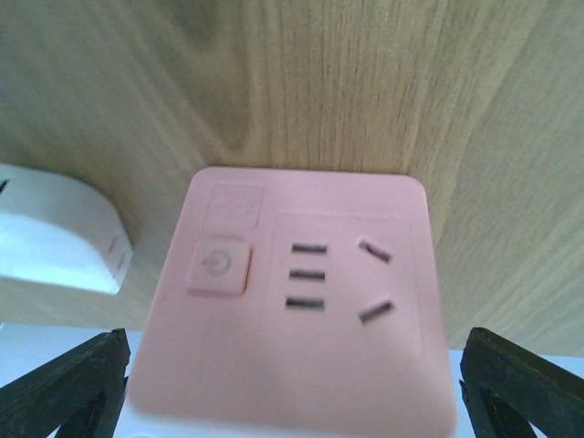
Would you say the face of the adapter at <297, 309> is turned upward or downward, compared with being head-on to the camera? Up
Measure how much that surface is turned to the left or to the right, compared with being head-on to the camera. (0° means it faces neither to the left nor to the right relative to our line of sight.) 0 degrees
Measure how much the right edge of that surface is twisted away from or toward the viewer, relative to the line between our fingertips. 0 degrees
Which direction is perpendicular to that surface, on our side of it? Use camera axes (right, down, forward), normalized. x=-0.02, y=-0.53, z=-0.85
